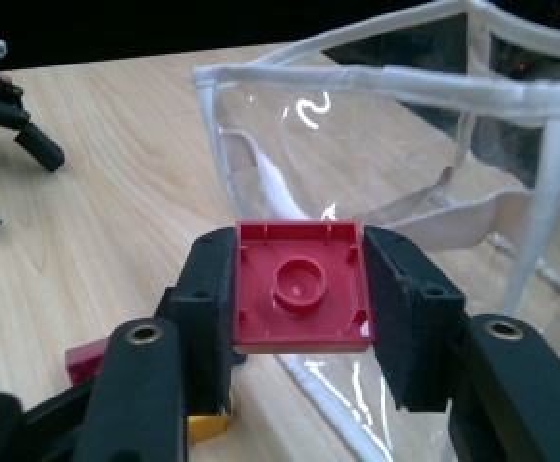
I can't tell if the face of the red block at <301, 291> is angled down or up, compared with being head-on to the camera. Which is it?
Up
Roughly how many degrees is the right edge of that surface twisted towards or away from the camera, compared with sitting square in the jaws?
1 deg away
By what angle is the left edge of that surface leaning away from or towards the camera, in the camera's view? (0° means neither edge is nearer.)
7 deg towards
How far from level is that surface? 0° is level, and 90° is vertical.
17 deg
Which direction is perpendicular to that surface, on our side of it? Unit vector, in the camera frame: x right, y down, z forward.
(0.06, -0.51, -0.86)
